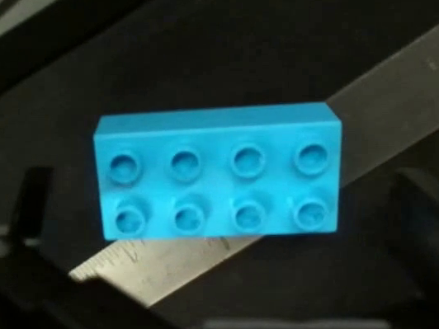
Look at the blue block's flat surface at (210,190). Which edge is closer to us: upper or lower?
Upper.

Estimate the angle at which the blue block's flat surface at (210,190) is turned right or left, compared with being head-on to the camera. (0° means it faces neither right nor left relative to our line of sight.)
2° right.

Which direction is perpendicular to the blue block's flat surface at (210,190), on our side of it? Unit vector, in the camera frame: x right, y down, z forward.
[0.05, 0.28, -0.96]

